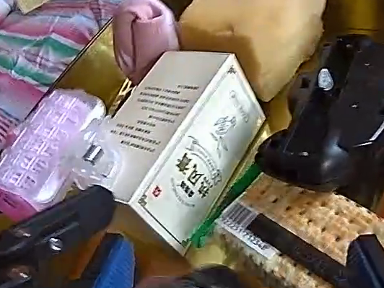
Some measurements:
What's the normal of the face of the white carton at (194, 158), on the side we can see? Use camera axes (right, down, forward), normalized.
x=0.68, y=0.14, z=-0.72
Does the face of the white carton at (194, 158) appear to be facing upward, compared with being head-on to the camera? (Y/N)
N
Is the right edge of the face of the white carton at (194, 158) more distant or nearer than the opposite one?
more distant
